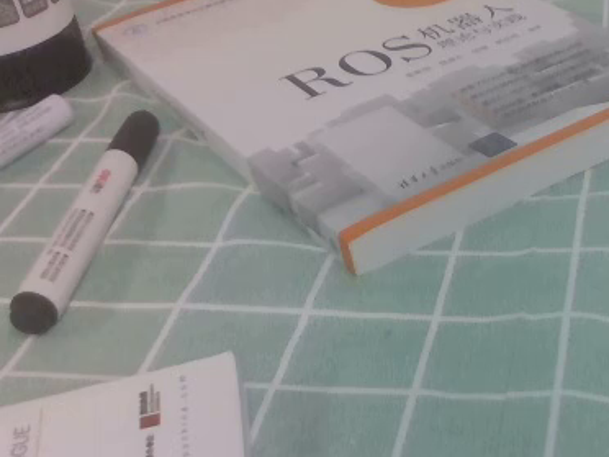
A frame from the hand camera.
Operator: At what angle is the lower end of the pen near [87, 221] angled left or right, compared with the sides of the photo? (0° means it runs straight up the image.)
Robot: Left by 30 deg
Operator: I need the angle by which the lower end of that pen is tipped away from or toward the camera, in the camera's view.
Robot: Toward by 51 deg
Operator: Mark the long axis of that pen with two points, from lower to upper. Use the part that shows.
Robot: [24, 332] and [149, 112]
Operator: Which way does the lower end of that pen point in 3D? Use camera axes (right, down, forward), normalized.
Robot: x=-0.16, y=0.56, z=-0.81
